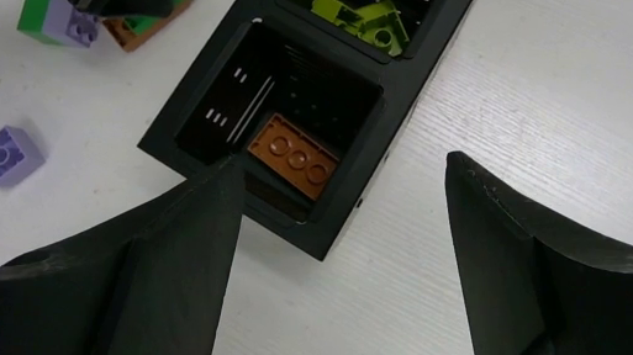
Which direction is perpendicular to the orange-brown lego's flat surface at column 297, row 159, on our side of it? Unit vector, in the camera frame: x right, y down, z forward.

[-0.02, -0.12, -0.99]

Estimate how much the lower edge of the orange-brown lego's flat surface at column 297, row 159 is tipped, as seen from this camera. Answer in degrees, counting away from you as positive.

-9

